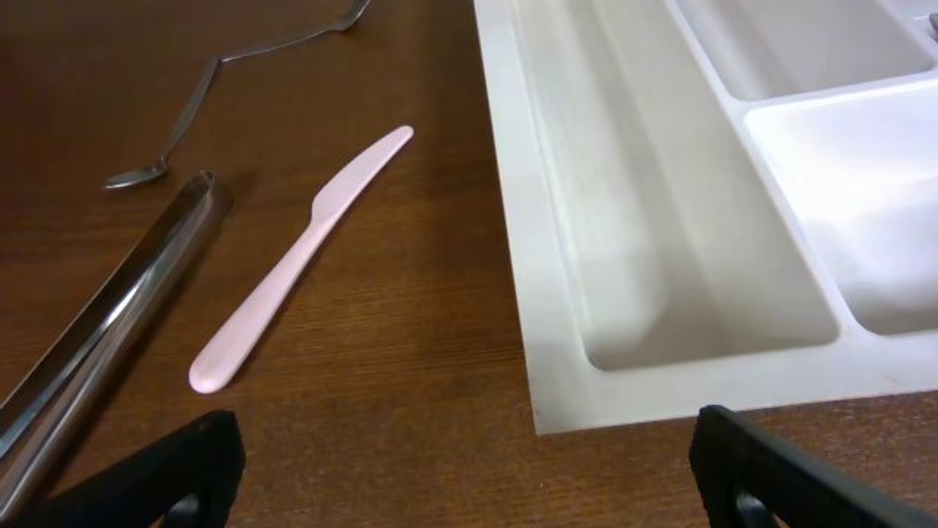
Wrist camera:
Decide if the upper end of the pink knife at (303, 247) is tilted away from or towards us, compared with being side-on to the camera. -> Away.
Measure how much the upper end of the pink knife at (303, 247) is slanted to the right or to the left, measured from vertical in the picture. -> Right by 37 degrees.
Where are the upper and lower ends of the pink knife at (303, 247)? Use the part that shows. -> (399, 118) and (197, 390)
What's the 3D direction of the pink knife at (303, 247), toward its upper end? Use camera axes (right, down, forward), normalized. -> x=0.44, y=-0.80, z=0.42
